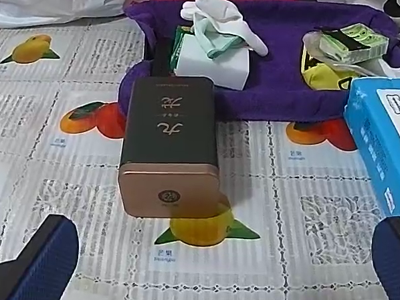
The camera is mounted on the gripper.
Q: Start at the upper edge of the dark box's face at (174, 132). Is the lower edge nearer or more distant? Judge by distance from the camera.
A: nearer
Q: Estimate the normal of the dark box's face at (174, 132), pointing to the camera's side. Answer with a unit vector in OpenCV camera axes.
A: x=0.01, y=-0.65, z=-0.76
